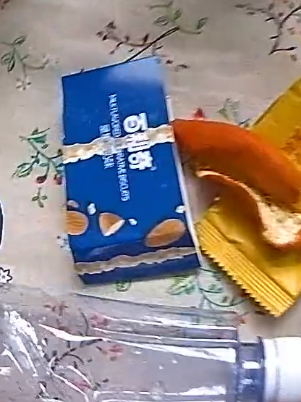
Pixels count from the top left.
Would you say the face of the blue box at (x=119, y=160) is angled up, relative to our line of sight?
Yes
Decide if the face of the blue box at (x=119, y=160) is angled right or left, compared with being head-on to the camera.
Left
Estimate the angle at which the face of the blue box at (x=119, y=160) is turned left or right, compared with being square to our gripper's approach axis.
13 degrees left
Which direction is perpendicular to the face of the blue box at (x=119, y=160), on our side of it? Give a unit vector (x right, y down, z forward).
(-0.19, -0.22, -0.96)
